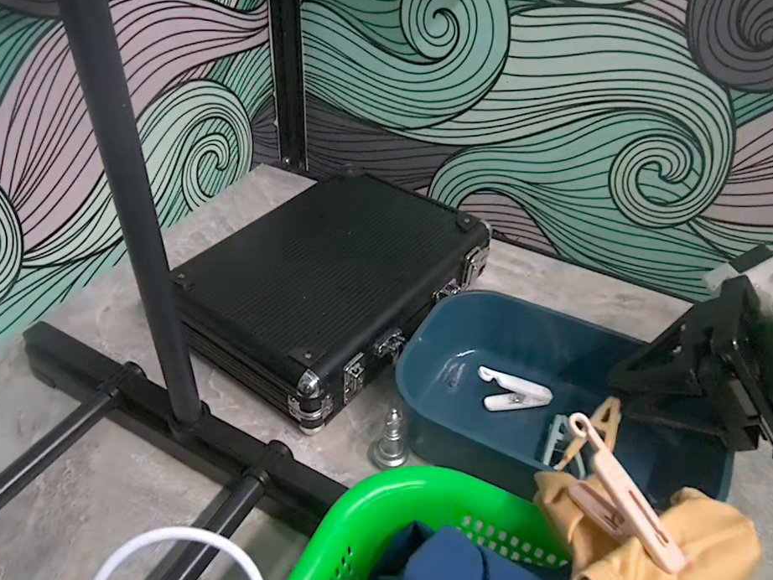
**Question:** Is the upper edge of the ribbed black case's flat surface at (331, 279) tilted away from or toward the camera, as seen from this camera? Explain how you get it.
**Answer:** Normal (right, down, forward): (0.06, -0.79, -0.61)
Result: away

